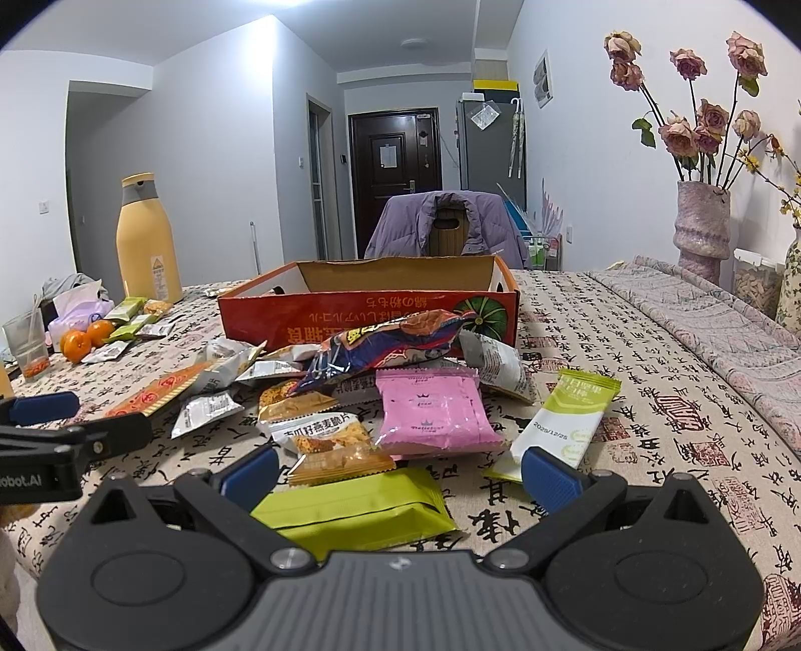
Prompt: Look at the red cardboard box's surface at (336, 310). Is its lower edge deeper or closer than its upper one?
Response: deeper

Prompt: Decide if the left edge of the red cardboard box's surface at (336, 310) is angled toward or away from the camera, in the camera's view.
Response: away from the camera

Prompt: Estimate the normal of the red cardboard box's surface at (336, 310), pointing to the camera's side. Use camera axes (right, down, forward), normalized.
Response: (-0.16, 0.38, -0.91)

